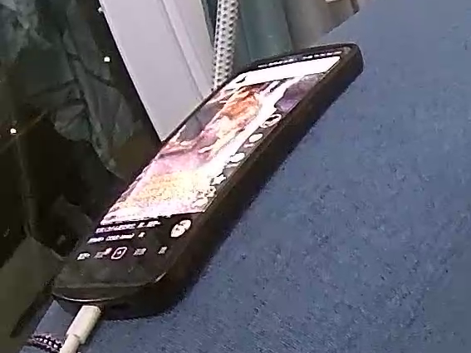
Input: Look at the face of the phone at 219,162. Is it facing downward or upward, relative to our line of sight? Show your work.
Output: Normal (right, down, forward): x=-0.41, y=-0.80, z=-0.44
Result: Upward
